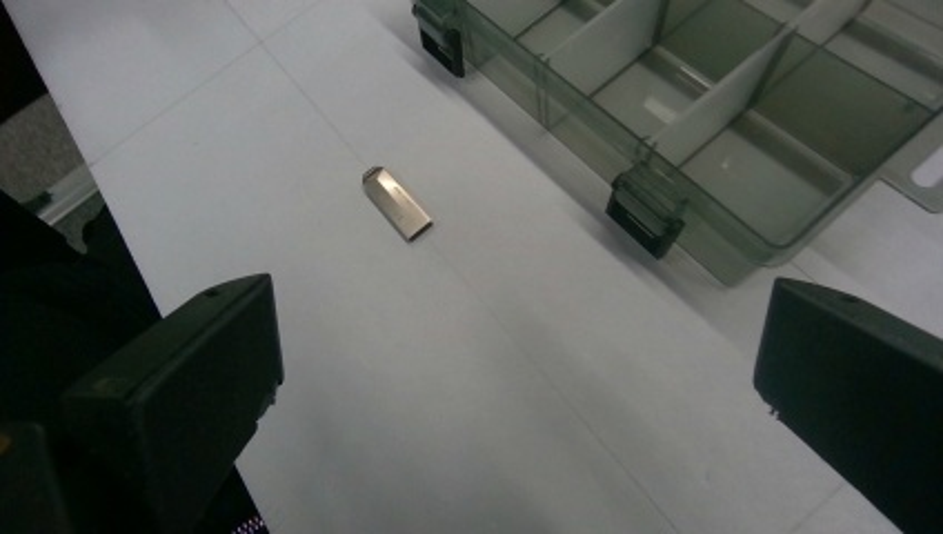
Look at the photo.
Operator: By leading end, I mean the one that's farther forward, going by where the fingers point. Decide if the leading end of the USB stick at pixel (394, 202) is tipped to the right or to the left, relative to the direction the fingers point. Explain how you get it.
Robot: Ends: upper (367, 170); lower (421, 233)
Axis, lower to upper (right, down, forward): [-0.61, -0.71, 0.35]
Fingers: [-0.01, -0.31, 0.95]
Result: to the left
